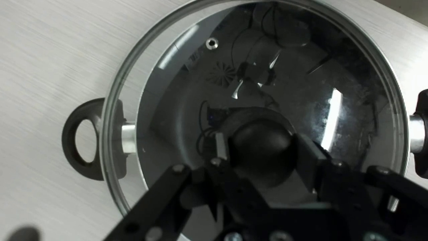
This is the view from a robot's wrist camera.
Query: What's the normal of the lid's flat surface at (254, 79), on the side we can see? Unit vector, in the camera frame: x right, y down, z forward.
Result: x=-0.04, y=0.06, z=-1.00
